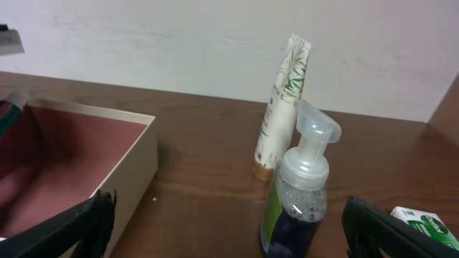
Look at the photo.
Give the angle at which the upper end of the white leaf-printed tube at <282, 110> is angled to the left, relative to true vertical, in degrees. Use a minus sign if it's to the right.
-2
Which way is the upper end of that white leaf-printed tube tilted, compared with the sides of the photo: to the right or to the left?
right
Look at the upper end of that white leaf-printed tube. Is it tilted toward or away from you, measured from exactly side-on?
toward
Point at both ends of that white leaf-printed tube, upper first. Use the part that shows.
<303, 36> and <261, 179>
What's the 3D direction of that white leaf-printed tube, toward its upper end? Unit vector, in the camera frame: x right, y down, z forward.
[0.16, -0.87, -0.47]
